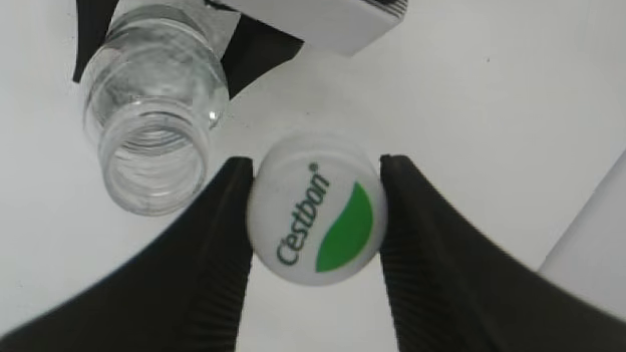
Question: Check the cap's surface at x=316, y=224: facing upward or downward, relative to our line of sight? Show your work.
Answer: Normal (right, down, forward): [-0.04, 0.29, -0.96]
Result: down

